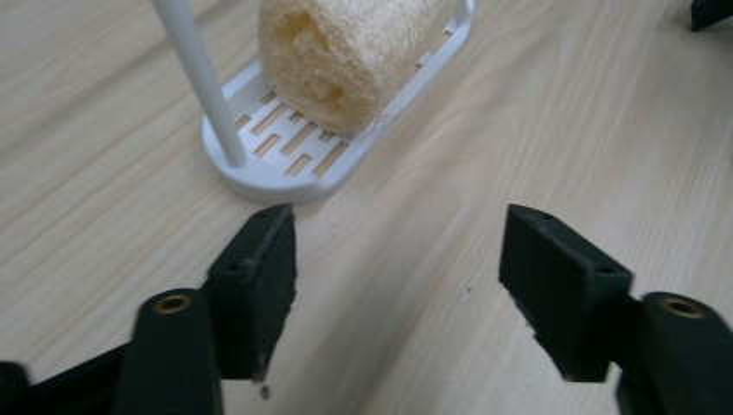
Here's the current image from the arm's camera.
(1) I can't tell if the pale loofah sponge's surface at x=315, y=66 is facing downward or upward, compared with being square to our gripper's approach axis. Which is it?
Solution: Downward
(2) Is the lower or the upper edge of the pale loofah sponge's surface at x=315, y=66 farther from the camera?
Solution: The lower edge
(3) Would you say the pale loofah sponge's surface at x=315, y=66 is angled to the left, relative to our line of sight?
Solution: Yes
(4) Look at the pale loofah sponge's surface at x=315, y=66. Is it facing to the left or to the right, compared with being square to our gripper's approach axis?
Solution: To the left
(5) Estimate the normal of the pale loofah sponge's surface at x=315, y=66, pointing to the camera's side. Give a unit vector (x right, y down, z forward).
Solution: x=-0.51, y=0.69, z=-0.51
